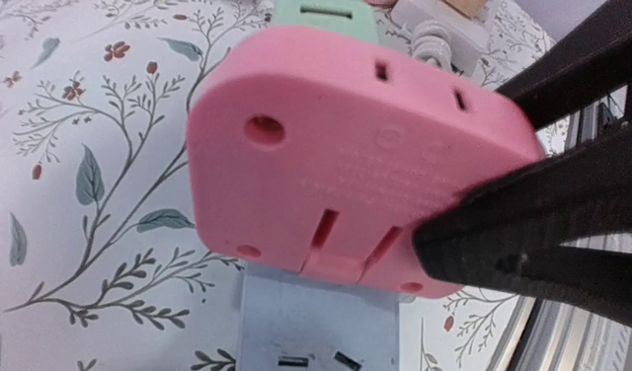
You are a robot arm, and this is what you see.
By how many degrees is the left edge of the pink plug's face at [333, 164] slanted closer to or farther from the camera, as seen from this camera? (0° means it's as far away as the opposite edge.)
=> farther from the camera by 7°
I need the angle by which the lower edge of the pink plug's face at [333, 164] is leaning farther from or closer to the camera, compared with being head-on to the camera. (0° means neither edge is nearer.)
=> farther from the camera by 45°
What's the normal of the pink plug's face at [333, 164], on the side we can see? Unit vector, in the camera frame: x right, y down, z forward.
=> x=-0.12, y=0.74, z=-0.66
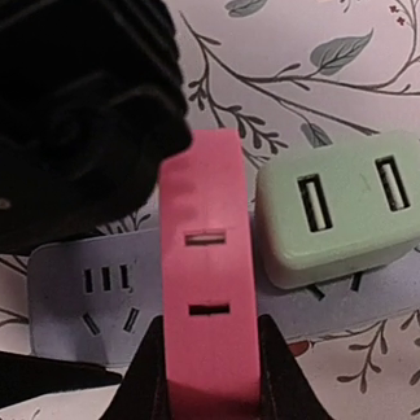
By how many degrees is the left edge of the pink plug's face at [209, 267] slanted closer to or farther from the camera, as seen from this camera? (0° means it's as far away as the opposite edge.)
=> farther from the camera by 2°
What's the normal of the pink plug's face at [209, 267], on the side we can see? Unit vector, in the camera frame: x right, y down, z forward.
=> x=-0.03, y=-0.21, z=-0.98
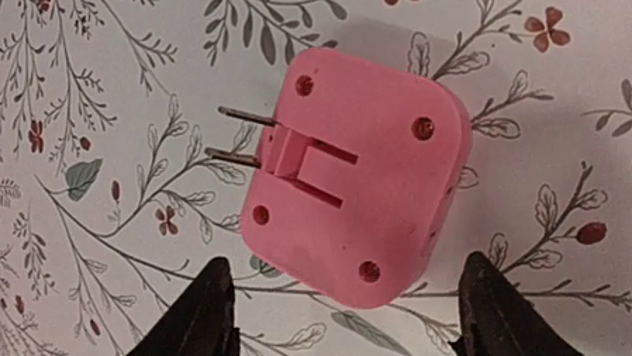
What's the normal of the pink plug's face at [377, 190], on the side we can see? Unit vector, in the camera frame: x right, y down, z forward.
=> x=-0.47, y=0.06, z=-0.88
